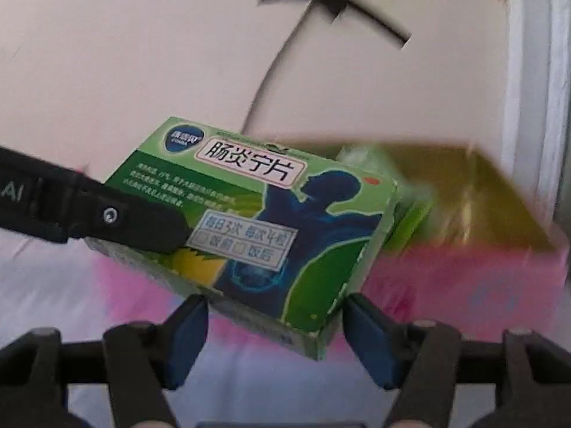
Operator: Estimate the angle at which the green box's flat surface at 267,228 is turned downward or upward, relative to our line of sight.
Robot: Up by 35 degrees
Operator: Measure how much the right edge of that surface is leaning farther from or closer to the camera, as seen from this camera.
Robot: Closer by 6 degrees
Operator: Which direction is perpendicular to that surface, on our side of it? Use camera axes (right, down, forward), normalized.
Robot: (-0.06, -0.60, -0.80)
